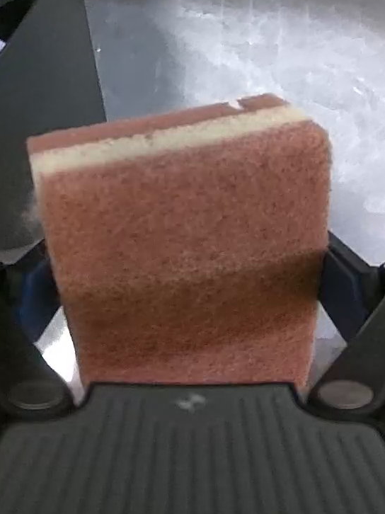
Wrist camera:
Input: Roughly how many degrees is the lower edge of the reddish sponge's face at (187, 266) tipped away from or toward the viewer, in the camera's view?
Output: 32° away
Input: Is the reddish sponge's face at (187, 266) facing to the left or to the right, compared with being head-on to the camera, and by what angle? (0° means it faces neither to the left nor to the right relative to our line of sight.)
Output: 17° right
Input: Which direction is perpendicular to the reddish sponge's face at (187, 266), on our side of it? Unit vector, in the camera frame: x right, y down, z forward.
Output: [0.25, 0.50, -0.83]
